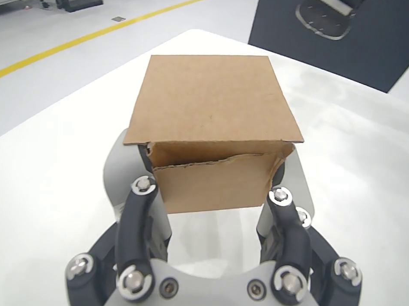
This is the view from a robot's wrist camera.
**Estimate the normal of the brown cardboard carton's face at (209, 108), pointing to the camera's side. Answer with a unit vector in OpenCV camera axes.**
x=0.00, y=-0.59, z=-0.81

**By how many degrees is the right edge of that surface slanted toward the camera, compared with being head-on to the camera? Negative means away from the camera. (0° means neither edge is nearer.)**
-2

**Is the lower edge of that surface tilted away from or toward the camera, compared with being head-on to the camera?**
toward

